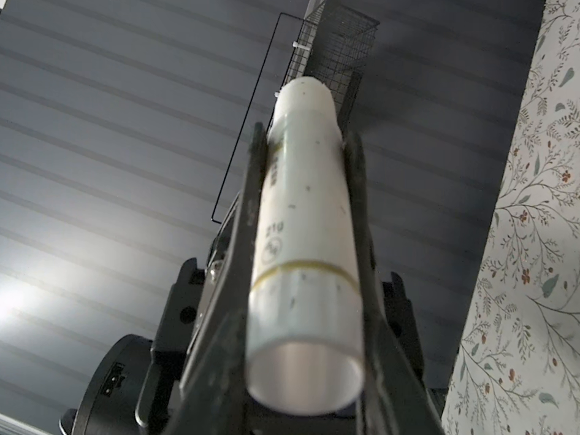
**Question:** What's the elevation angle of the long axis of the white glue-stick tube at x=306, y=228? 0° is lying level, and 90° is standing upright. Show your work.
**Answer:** Ends: lower x=304, y=415; upper x=307, y=76
Axis, upper to lower (right, down, forward): (-0.03, 0.76, -0.65)
Up: (-0.95, -0.32, 0.00)
Result: 12°

